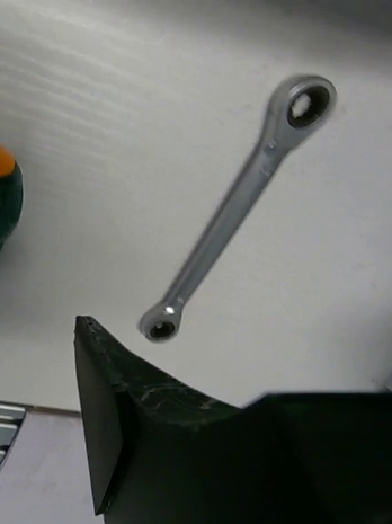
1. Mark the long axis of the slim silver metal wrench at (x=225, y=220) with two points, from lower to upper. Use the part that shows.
(x=149, y=339) and (x=318, y=76)
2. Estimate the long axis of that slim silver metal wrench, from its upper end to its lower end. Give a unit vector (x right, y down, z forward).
x=-0.47, y=0.79, z=0.39
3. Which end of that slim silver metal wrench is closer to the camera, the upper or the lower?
upper
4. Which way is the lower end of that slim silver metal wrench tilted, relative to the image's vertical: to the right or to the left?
left
